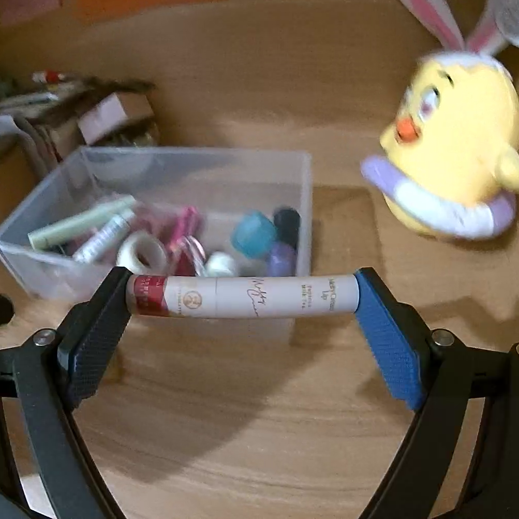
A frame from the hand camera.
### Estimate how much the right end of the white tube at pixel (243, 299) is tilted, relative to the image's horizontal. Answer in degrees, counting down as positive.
-1

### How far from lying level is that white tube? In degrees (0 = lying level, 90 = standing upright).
7 deg

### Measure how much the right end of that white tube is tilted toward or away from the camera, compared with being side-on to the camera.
away by 3 deg

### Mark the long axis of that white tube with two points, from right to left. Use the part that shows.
(359, 292) and (126, 295)

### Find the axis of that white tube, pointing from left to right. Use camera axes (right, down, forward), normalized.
x=0.99, y=-0.01, z=0.10

